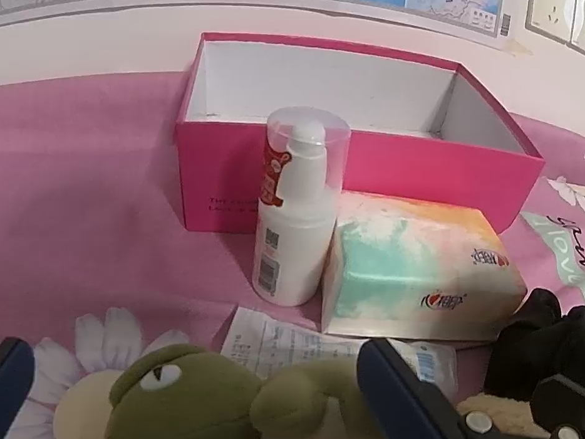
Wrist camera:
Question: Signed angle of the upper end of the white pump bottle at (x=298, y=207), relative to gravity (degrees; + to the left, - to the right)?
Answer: 2

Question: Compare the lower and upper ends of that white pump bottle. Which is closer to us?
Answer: upper

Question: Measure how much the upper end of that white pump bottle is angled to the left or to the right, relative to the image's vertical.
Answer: 8° right

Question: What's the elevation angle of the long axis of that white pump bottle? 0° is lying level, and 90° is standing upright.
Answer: 85°

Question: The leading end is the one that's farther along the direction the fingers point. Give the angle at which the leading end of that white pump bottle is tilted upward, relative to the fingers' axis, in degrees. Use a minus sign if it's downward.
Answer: -69

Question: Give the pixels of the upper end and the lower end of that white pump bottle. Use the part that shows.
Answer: (x=308, y=107) and (x=282, y=306)

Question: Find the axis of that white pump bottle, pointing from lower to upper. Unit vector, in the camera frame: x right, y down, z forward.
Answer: (0.11, -0.83, -0.55)

